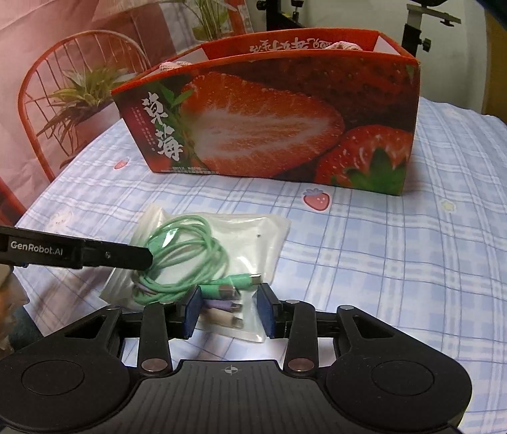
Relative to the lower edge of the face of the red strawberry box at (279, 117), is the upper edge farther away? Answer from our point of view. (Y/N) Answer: N
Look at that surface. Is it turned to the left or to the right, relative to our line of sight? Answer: Left
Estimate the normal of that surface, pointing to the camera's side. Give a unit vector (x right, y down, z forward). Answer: [-0.34, 0.73, -0.59]
